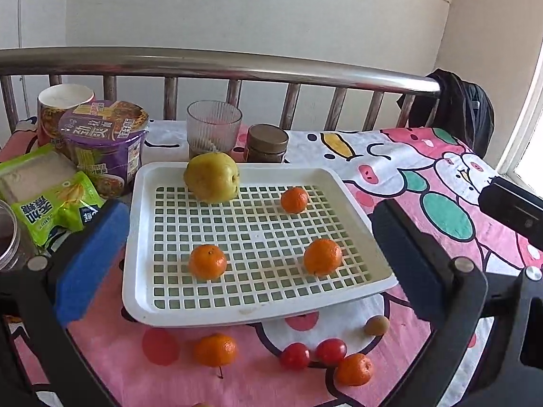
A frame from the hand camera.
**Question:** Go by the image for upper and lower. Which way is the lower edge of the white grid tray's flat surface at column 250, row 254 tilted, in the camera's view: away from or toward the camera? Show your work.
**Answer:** Normal (right, down, forward): (0.19, -0.73, -0.66)
Result: toward

